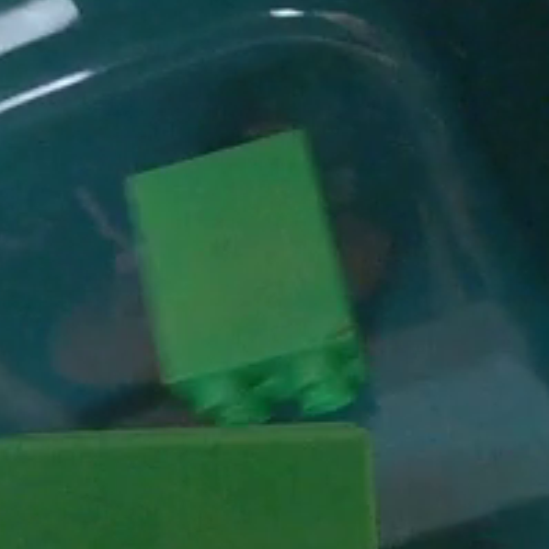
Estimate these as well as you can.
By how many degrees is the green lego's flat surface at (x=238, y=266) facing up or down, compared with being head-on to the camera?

18 degrees up

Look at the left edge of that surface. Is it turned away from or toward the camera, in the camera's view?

away

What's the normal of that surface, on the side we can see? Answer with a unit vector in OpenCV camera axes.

[-0.15, -0.30, -0.94]

